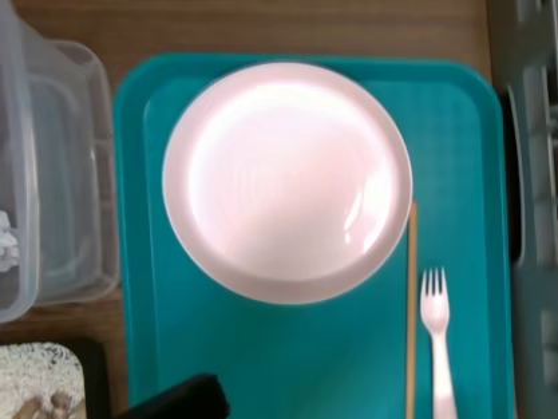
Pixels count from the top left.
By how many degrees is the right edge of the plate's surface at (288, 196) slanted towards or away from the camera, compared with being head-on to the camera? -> towards by 7 degrees
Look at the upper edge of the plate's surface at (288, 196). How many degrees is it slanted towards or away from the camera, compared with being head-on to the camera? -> away by 5 degrees
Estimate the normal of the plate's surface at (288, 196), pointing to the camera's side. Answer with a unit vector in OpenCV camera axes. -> [-0.14, -0.05, -0.99]
